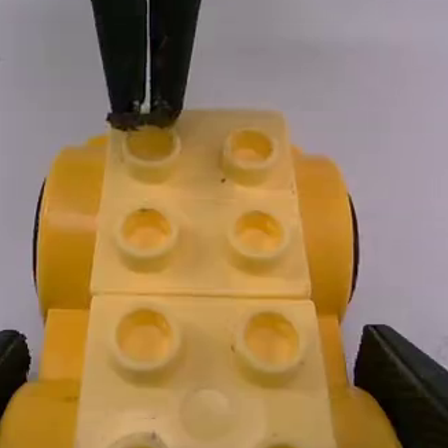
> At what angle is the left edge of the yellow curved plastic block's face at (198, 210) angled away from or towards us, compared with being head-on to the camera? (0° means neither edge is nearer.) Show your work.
Normal (right, down, forward): x=0.08, y=-0.42, z=-0.90
Result: 2° towards us.
